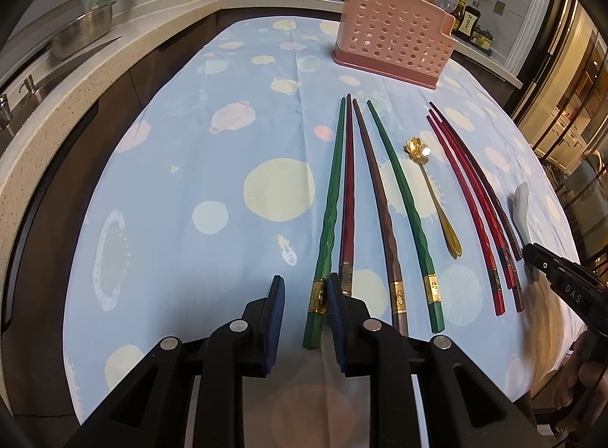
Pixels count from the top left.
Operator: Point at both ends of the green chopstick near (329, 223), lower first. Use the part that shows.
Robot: (309, 349) and (343, 97)
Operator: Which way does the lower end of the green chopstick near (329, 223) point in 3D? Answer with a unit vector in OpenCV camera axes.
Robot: x=-0.17, y=0.86, z=-0.49
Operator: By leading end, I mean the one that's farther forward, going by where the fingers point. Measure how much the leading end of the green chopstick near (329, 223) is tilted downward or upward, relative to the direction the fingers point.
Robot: upward by 44 degrees
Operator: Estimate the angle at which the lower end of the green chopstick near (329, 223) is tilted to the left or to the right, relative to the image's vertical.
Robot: to the left by 8 degrees
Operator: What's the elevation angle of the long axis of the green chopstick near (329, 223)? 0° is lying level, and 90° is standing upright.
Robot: 0 degrees
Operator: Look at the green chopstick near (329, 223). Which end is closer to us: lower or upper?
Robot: the lower end
